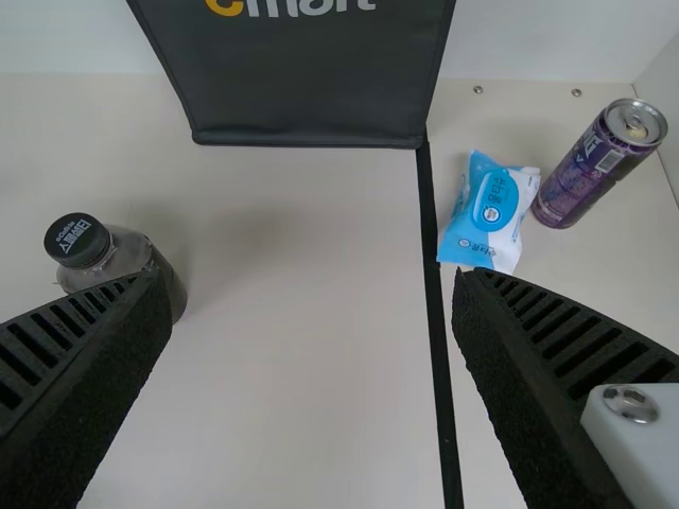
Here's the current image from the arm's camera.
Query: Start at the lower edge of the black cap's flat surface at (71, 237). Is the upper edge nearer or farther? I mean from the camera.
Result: Farther.
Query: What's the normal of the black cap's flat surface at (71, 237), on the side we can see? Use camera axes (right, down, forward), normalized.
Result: x=0.03, y=-0.40, z=-0.91
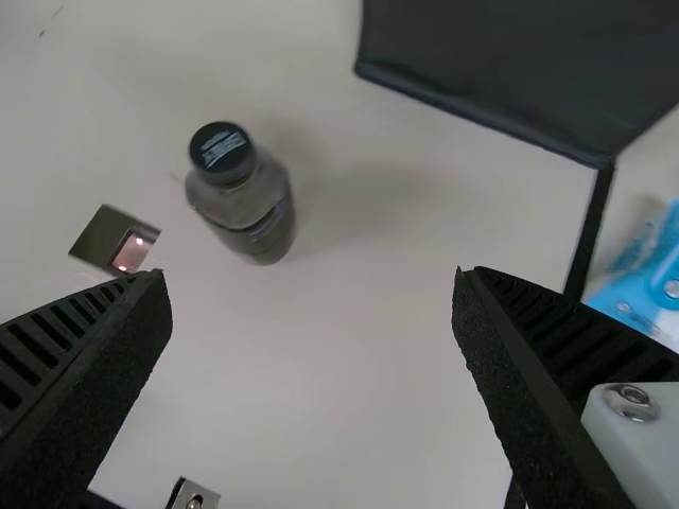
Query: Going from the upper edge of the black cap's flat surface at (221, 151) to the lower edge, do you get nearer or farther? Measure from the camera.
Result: Nearer.
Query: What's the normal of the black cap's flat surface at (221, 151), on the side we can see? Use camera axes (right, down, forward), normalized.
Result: x=0.04, y=-0.28, z=-0.96
